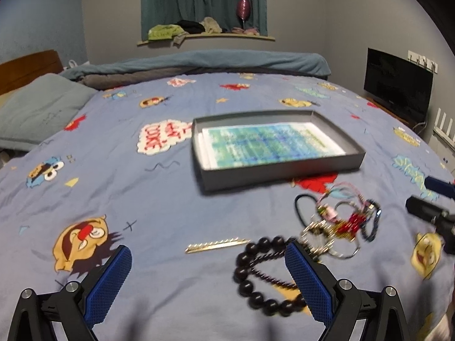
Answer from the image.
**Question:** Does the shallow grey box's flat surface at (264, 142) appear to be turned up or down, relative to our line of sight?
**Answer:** up

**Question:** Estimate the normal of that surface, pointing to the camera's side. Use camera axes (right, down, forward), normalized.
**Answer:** x=-0.02, y=-0.78, z=-0.63

